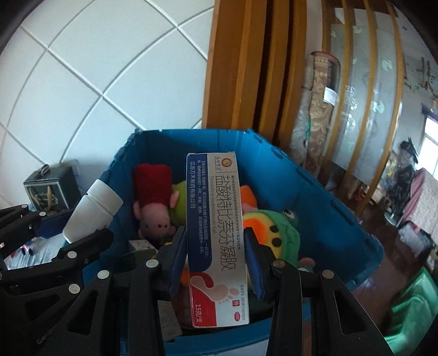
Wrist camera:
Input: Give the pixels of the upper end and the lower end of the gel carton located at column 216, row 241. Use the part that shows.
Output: column 216, row 152 and column 217, row 327
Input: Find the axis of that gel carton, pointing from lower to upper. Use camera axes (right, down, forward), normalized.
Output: x=-0.02, y=-0.91, z=0.41
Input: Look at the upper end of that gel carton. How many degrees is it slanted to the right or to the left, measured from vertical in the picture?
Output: To the left by 1°.
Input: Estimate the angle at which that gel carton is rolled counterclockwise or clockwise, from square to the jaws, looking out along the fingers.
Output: Counterclockwise by 1°.
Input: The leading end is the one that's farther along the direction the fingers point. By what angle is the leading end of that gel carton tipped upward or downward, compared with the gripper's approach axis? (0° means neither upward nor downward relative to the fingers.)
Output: Upward by 54°.
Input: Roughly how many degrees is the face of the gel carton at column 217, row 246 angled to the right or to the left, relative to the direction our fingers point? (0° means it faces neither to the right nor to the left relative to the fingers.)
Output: 0°.
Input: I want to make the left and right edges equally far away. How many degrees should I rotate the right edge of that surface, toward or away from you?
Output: Turn it toward me by 1°.
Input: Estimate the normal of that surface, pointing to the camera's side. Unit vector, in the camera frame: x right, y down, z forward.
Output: x=0.02, y=-0.41, z=-0.91
